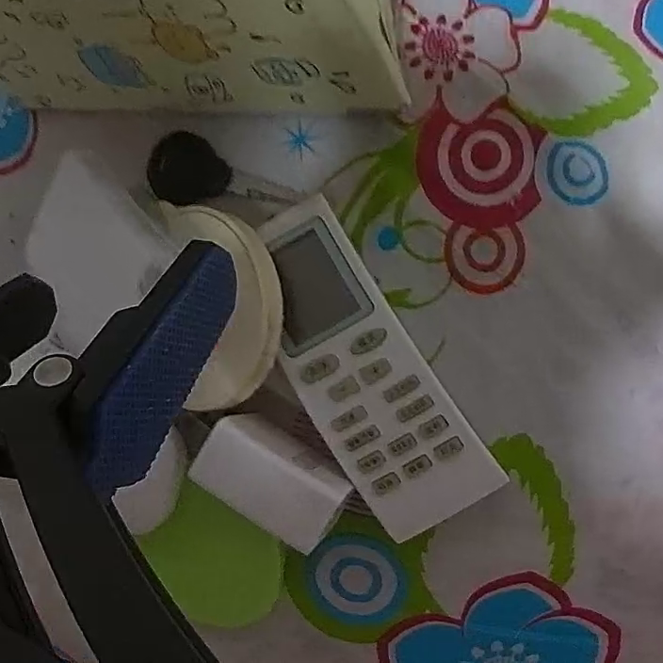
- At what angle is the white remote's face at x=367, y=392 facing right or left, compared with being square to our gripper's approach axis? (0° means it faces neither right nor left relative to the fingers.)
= 1 degree left.
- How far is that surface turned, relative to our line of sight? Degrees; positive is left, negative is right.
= 10
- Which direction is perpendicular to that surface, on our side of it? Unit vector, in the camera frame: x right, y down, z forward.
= [-0.23, -0.08, -0.97]
